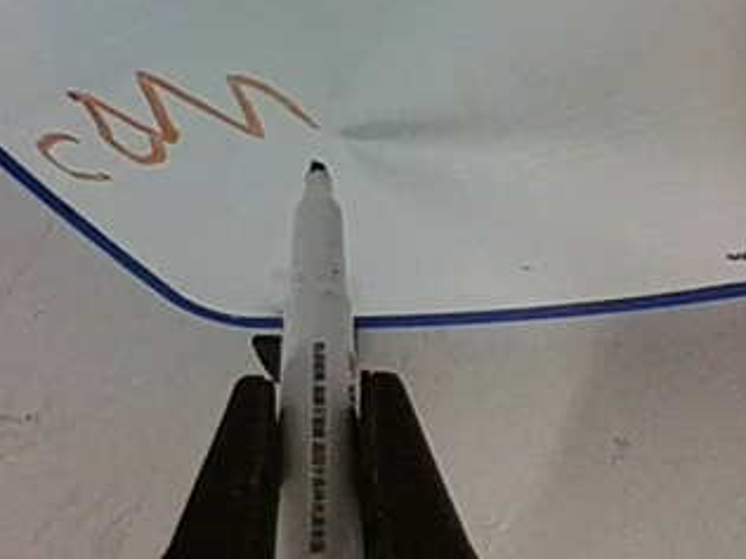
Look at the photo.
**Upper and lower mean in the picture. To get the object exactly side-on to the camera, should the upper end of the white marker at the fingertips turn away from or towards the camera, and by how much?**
turn it towards the camera by 50°

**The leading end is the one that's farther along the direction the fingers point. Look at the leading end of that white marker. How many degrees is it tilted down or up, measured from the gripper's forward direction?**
down by 8°

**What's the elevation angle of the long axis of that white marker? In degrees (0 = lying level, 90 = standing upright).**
32°

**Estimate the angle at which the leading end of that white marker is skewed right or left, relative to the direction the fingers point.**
0°

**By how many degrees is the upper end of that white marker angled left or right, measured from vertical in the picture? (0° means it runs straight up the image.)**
0°

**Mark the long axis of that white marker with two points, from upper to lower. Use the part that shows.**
(317, 163) and (318, 558)

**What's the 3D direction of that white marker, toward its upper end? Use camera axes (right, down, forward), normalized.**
[-0.06, -0.62, 0.79]

